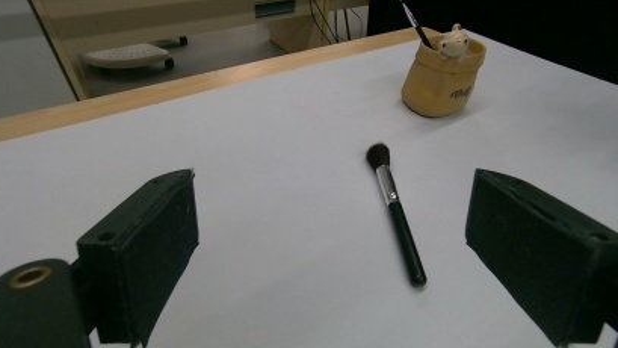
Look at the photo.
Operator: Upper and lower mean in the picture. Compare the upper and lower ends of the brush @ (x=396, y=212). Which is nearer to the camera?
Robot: lower
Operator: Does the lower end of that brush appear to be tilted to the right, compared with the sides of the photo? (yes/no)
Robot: yes
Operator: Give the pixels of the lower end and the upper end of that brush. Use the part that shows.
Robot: (x=420, y=287) and (x=374, y=144)
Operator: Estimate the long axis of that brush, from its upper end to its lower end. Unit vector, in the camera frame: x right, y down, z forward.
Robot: [0.06, 0.69, -0.72]
